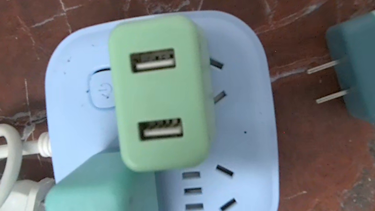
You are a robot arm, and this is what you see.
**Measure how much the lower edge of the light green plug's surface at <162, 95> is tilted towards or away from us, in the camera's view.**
Away from us by 6 degrees.

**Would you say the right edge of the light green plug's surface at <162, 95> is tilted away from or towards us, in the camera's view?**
Towards us.

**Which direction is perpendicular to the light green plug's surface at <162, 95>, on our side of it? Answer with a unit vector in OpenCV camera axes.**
x=-0.11, y=0.13, z=-0.99

